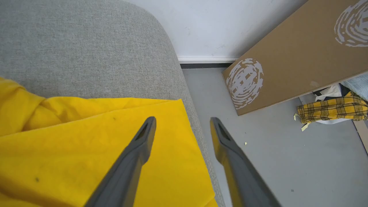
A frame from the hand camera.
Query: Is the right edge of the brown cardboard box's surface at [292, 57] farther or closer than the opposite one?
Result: Closer
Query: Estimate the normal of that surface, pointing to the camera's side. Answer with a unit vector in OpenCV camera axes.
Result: (-0.87, 0.15, -0.46)
